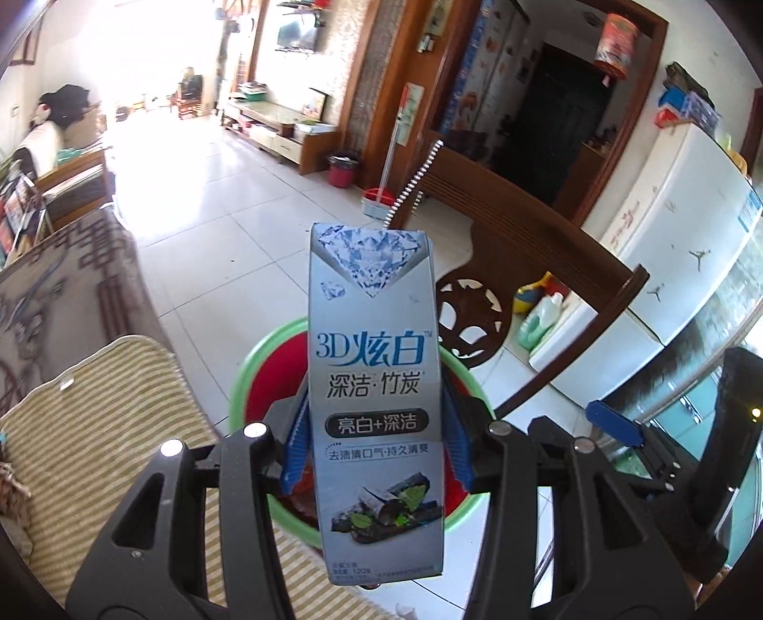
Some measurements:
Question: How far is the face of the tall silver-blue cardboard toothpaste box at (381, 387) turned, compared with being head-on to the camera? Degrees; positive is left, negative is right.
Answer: -13

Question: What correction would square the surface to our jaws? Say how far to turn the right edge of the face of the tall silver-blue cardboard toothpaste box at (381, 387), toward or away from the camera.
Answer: Turn it toward the camera by 11°

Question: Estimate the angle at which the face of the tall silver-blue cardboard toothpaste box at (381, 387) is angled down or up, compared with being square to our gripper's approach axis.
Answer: Up by 28°

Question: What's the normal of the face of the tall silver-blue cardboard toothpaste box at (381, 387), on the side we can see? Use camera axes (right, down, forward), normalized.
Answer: x=0.22, y=-0.17, z=-0.96

